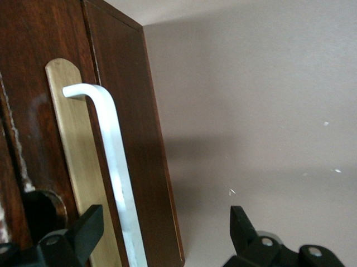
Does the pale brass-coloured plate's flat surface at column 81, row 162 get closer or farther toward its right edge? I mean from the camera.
Farther
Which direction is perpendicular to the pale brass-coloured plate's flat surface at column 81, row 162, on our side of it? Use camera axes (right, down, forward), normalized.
x=0.92, y=-0.13, z=-0.38
